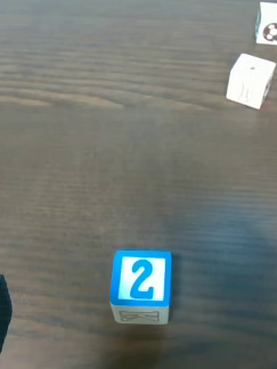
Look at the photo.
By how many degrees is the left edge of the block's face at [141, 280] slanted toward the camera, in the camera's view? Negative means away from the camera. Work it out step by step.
Normal (right, down, forward): (-0.09, -0.54, -0.84)
Result: -5
